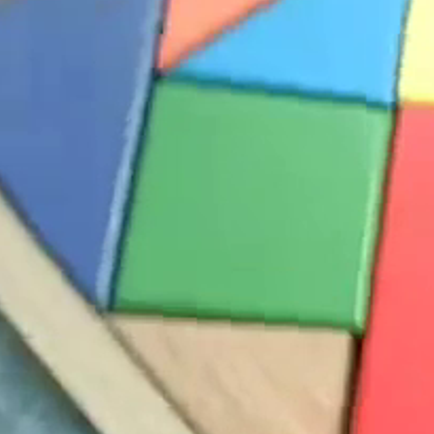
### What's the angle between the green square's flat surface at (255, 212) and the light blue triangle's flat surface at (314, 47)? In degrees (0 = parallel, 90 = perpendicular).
1 degree

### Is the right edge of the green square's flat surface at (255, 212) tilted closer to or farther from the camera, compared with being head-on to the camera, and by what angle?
17 degrees closer to the camera

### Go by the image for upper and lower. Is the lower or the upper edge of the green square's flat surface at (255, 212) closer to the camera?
the lower edge

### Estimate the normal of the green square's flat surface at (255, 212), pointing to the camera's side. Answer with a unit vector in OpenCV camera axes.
[-0.30, -0.42, -0.86]

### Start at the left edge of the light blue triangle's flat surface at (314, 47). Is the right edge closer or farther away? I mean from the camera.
closer

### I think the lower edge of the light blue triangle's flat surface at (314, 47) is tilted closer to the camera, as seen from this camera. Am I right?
yes

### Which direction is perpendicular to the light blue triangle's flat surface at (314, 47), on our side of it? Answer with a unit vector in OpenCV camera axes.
[-0.29, -0.42, -0.86]

